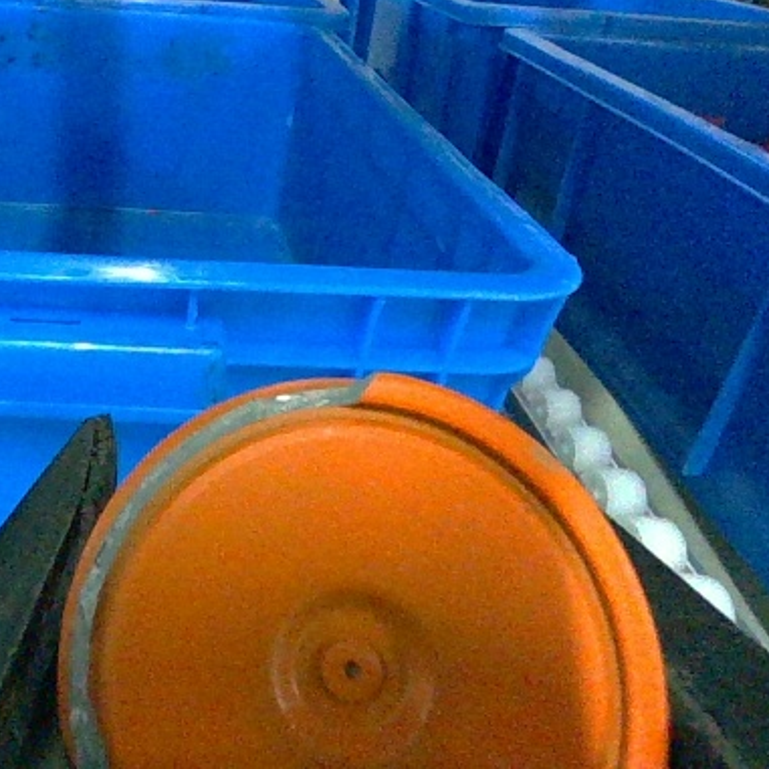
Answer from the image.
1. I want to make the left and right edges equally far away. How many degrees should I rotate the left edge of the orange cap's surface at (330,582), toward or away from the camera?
Turn it away from the camera by 6 degrees.
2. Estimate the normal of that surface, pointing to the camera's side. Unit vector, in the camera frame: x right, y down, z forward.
[0.17, -0.06, -0.98]
